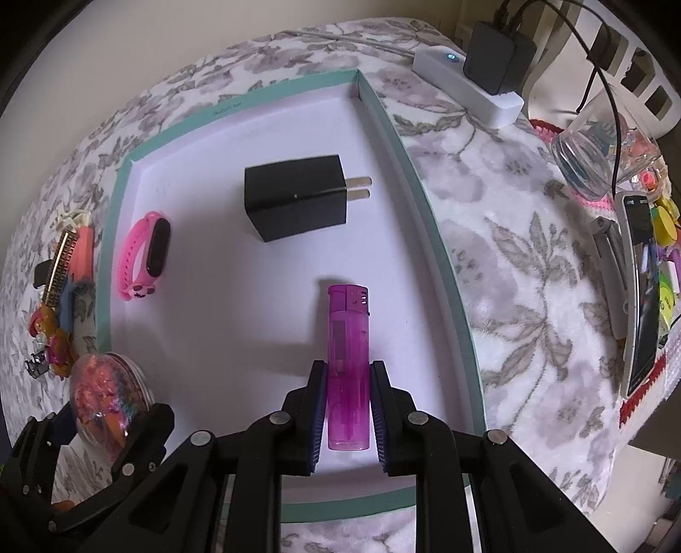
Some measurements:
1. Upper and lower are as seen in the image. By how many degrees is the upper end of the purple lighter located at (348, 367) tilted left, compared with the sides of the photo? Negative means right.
-1
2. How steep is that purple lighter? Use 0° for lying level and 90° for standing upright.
8 degrees
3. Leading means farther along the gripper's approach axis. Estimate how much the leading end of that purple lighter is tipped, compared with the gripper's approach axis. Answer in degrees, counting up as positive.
56
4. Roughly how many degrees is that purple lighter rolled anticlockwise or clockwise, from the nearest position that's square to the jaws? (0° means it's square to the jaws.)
1 degree clockwise
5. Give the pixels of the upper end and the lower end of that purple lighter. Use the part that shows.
(349, 284) and (347, 450)
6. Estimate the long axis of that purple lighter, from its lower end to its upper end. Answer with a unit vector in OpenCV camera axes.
(0.02, -0.91, 0.41)
